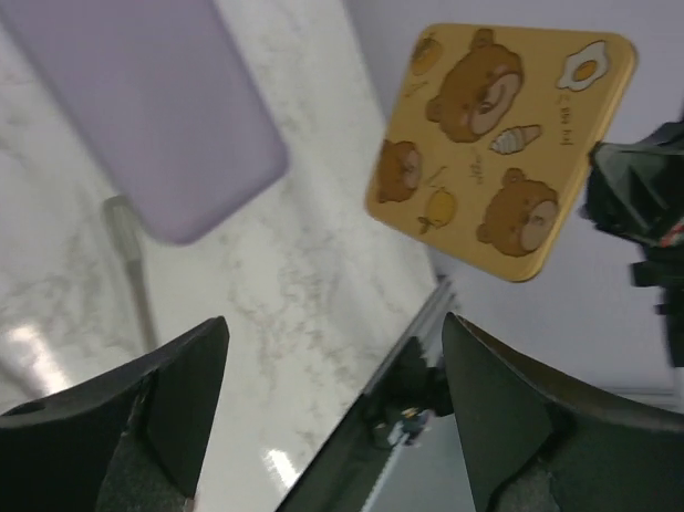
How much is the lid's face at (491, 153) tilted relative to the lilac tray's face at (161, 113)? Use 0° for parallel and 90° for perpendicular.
83 deg

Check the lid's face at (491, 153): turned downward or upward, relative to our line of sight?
Upward

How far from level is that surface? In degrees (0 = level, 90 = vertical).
83 deg

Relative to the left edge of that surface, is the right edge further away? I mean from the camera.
No

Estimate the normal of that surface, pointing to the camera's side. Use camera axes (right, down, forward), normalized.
x=-0.70, y=-0.07, z=-0.71

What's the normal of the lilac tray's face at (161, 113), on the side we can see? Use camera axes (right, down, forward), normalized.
x=0.80, y=-0.14, z=-0.59

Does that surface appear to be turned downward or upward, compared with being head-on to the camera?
Upward

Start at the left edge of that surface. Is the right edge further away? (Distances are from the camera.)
Yes

